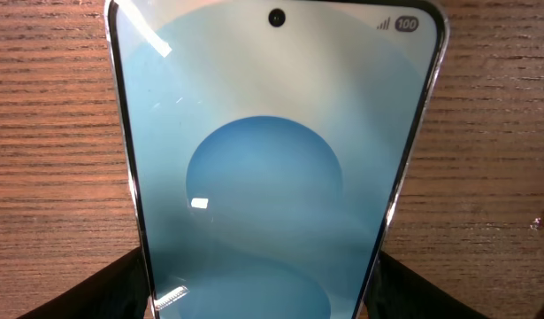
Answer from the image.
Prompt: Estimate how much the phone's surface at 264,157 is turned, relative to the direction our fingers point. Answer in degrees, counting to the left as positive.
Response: -1

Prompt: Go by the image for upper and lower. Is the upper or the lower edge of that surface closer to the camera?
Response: Upper.

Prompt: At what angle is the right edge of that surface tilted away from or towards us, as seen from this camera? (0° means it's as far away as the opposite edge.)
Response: Away by 2°.

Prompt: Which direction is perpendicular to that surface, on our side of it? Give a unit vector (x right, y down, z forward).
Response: (0.05, 0.41, -0.91)

